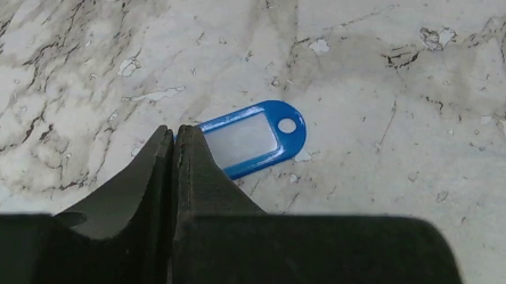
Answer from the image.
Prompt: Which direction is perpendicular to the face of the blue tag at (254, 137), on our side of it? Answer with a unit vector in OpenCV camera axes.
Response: x=0.01, y=-0.36, z=-0.93

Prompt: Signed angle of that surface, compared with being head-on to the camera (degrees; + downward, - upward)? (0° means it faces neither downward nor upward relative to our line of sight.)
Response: -22

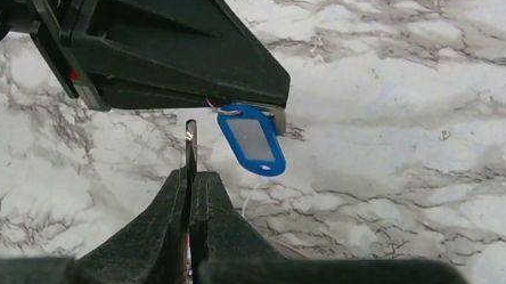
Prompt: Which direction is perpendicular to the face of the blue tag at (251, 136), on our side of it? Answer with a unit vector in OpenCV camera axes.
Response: x=-0.16, y=0.66, z=-0.73

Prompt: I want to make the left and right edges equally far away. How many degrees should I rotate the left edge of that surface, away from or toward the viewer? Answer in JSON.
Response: {"turn": "toward", "degrees": 12}

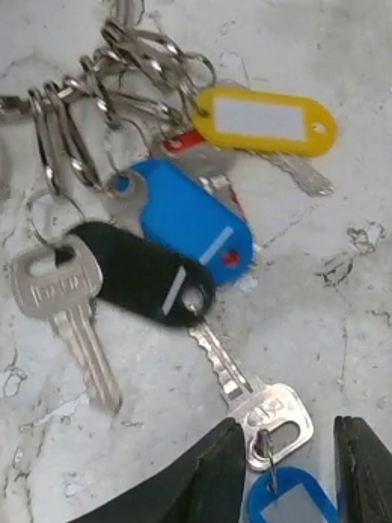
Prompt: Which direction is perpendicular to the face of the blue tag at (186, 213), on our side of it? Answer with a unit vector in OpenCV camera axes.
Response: x=-0.31, y=-0.32, z=-0.90

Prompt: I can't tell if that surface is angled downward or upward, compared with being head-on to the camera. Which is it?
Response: up

